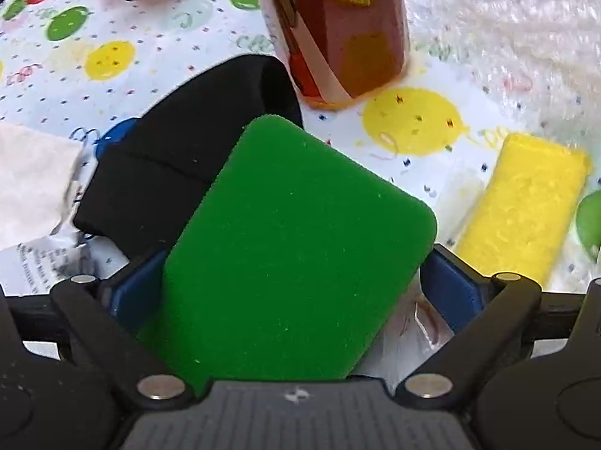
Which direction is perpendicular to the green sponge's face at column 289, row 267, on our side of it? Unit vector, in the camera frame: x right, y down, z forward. [-0.18, -0.05, -0.98]
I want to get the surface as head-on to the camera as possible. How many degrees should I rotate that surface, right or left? Turn it 12° right.
